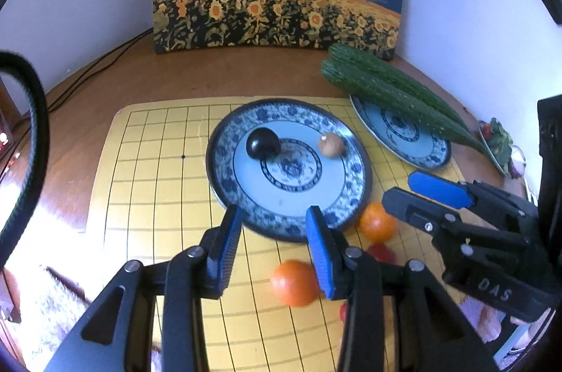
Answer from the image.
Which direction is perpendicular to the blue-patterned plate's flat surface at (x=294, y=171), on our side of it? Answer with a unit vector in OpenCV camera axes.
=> x=0.20, y=-0.43, z=-0.88
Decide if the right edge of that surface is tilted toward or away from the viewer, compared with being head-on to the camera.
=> away from the viewer
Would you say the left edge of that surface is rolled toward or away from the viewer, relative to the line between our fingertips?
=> toward the viewer
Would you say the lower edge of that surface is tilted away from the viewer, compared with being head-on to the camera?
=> nope
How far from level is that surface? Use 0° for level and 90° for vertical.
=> 2 deg
